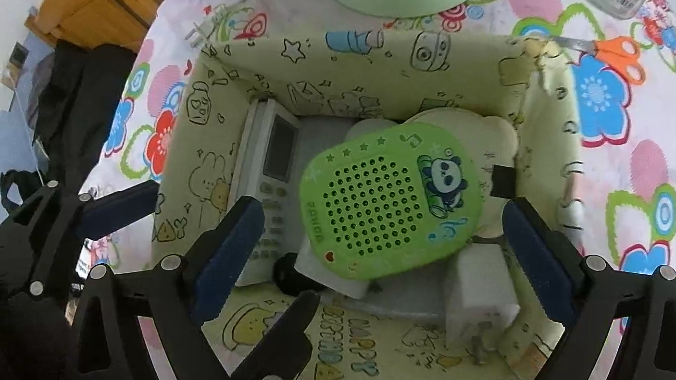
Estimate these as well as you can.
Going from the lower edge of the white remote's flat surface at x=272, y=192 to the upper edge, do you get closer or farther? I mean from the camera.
closer
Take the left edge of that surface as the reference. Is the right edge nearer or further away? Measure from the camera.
further away
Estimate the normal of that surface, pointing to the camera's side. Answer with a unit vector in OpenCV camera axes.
[0.92, 0.12, -0.38]
